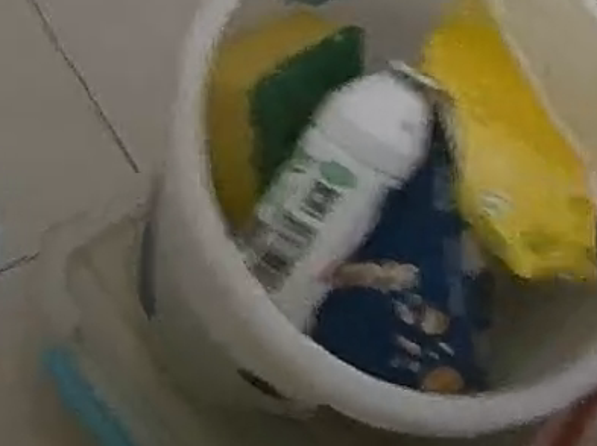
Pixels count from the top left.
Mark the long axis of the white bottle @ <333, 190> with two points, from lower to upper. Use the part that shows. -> <259, 302> and <404, 77>
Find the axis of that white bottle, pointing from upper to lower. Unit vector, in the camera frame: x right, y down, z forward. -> [-0.53, 0.82, 0.22]
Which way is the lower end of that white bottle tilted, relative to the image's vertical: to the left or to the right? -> Left
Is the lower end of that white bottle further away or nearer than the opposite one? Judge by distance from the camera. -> Further away
